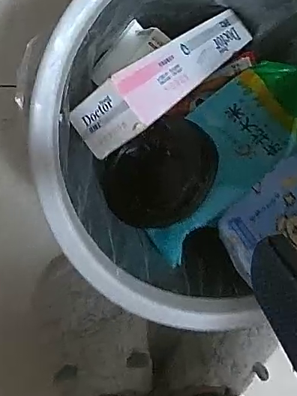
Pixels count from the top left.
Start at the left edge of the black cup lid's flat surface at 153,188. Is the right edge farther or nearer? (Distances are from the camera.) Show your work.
Normal (right, down, forward): (-0.24, 0.27, -0.93)
Result: nearer
